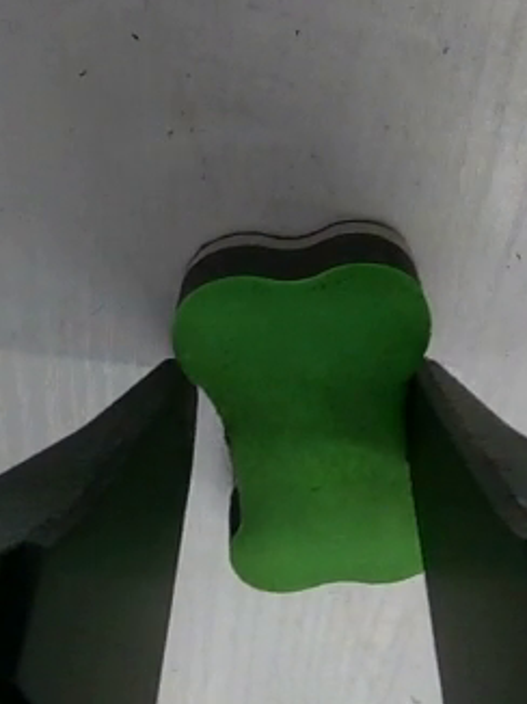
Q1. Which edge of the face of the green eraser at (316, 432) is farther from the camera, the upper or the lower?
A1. lower

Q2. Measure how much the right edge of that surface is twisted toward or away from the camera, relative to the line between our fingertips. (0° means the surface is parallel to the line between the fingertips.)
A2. 2° away

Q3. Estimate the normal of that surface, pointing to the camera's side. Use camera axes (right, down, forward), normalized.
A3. (-0.01, 0.51, -0.86)

